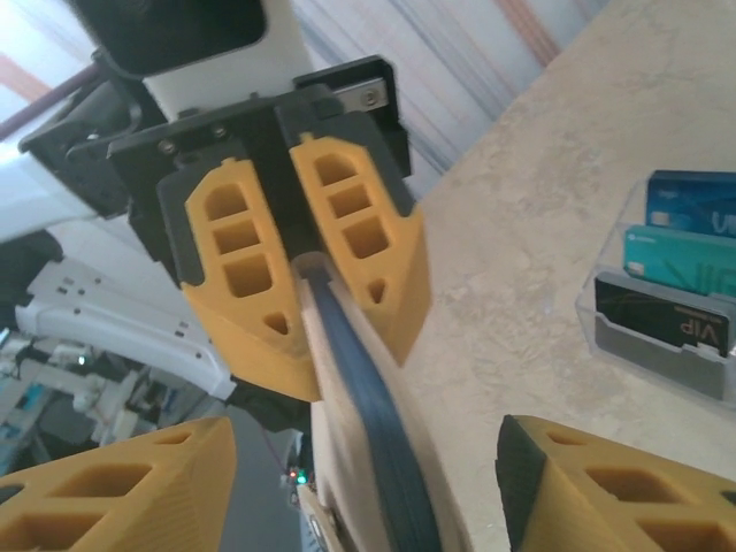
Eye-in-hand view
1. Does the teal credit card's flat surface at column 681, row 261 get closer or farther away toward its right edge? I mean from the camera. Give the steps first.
Normal (right, down, forward): [-0.91, 0.19, -0.36]
Result: Closer
